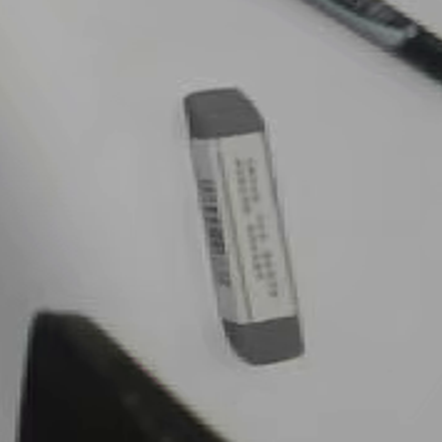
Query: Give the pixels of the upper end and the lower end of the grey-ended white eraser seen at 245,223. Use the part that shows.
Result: 218,89 and 272,363
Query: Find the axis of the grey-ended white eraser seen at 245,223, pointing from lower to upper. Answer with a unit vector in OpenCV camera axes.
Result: (-0.16, -0.98, -0.13)
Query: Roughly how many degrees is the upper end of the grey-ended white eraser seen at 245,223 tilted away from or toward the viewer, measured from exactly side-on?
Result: 8 deg toward the viewer
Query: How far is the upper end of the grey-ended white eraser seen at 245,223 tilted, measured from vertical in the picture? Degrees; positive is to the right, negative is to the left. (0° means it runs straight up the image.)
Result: -11
